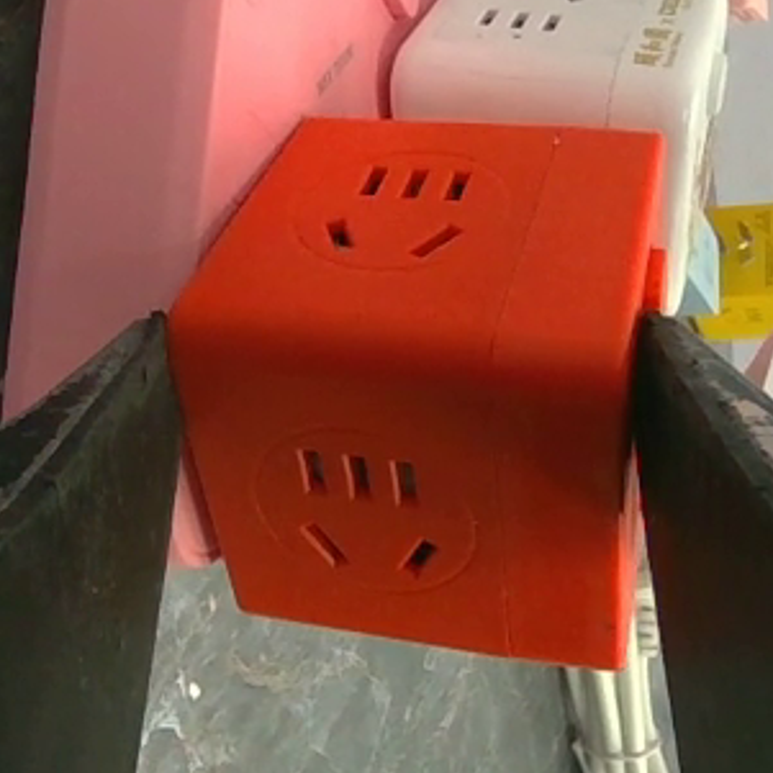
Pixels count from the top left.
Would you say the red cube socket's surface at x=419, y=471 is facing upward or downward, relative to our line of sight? down
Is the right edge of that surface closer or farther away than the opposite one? closer
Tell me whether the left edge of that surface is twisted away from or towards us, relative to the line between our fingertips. away
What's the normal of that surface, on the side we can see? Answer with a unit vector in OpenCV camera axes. [-0.27, 0.63, -0.73]
